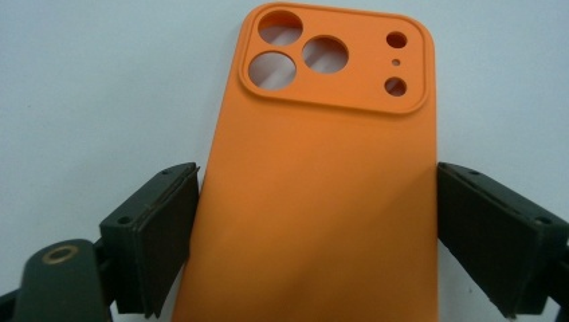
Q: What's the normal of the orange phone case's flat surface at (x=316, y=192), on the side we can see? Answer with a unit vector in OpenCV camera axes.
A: x=-0.01, y=-0.27, z=-0.96
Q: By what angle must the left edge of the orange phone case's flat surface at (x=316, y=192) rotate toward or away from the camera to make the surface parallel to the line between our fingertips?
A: 0 degrees
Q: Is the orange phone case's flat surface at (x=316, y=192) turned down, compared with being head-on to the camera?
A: No
